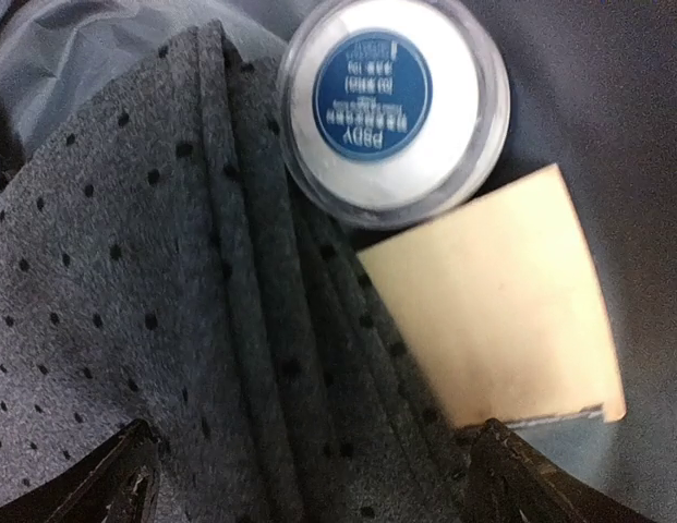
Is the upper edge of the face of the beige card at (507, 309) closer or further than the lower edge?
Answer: Closer
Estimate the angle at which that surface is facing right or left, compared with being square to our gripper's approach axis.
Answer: Left by 36°
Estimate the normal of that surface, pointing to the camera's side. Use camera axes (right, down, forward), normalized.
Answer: [-0.53, 0.16, -0.83]
